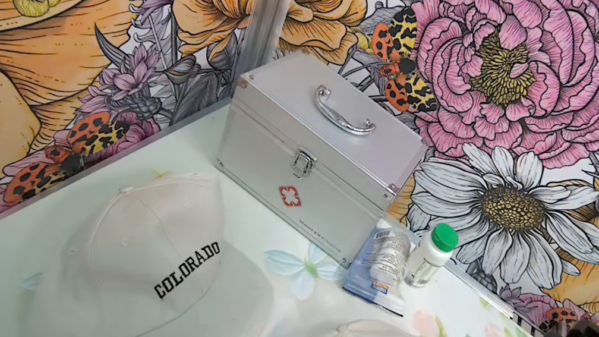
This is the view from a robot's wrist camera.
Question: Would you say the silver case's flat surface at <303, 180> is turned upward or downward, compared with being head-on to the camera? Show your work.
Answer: Normal (right, down, forward): (-0.53, 0.44, -0.72)
Result: Downward.

